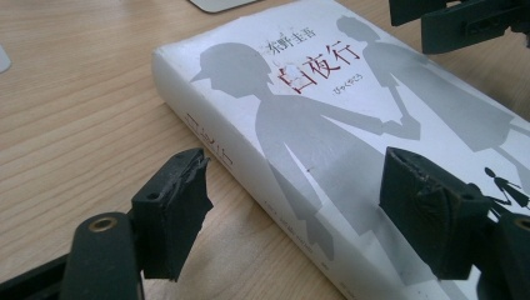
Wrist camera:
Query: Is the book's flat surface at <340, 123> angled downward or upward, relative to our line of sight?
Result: up
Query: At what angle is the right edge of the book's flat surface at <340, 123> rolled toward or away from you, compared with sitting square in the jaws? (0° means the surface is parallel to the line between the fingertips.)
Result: 10 deg away
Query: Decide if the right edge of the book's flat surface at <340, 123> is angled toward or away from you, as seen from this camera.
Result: away
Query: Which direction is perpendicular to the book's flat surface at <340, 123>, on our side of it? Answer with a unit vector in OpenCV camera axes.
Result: (0.17, -0.55, -0.82)
